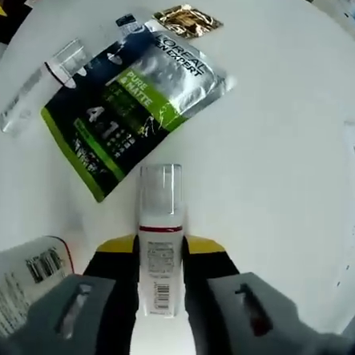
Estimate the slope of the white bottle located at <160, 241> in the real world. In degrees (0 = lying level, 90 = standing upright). 1 degree
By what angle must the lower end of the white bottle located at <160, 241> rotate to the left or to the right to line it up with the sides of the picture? turn it right by 1 degree
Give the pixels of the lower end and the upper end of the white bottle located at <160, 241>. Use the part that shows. <160, 317> and <161, 164>
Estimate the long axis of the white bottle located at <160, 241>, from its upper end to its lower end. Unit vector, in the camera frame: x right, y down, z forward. [0.00, 1.00, -0.03]
